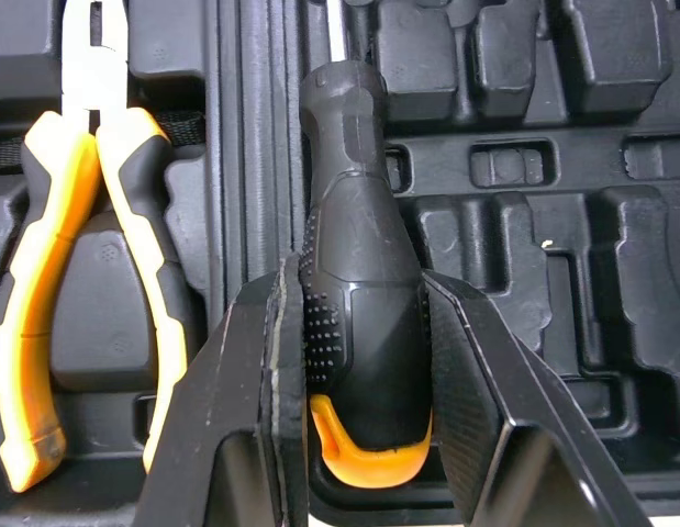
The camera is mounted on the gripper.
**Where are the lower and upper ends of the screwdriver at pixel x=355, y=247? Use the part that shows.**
x=379, y=487 and x=328, y=0

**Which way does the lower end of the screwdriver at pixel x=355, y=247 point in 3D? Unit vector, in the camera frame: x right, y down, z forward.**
x=0.09, y=0.95, z=-0.31

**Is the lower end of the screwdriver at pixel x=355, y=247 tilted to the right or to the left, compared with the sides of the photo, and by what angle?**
To the right by 6°.

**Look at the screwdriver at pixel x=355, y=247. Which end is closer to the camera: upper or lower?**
The lower end.

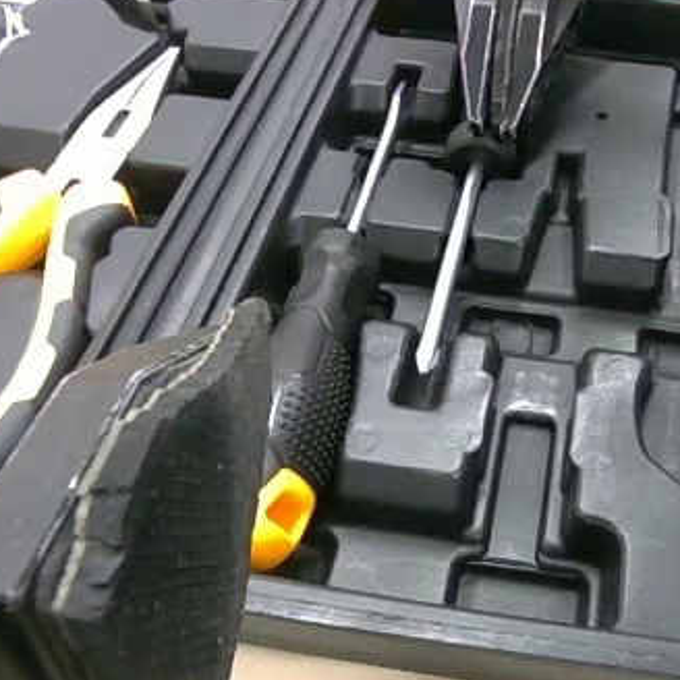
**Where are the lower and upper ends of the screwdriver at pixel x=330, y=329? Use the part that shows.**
x=269, y=573 and x=393, y=81

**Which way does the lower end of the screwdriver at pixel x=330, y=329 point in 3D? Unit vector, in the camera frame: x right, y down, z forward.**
x=-0.18, y=0.75, z=-0.63

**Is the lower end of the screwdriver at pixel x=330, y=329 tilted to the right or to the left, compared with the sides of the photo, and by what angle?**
To the left by 14°.

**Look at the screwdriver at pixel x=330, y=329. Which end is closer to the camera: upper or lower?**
The lower end.

